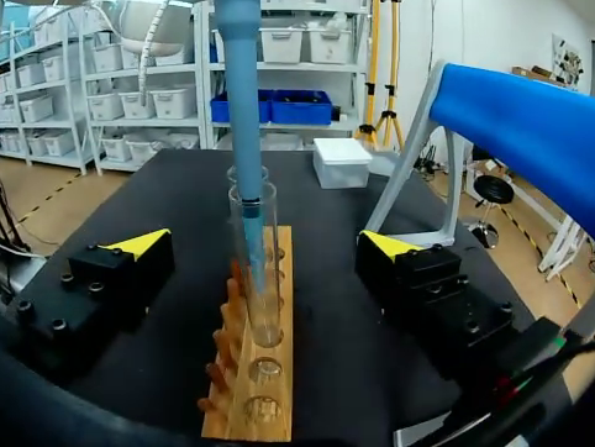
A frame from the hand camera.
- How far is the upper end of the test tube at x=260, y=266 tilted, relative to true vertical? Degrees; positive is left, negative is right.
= 2
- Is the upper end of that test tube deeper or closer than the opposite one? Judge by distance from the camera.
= Closer
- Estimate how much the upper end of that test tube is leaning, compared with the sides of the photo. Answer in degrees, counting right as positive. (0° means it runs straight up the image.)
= -5
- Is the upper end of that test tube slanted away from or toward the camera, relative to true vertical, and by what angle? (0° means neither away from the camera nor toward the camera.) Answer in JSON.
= {"direction": "away", "degrees": 2}
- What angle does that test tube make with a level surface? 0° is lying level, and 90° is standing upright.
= 88 deg
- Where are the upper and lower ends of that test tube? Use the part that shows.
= x=253, y=182 and x=267, y=347
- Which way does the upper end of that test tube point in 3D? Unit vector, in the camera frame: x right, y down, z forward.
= x=0.01, y=-0.81, z=-0.59
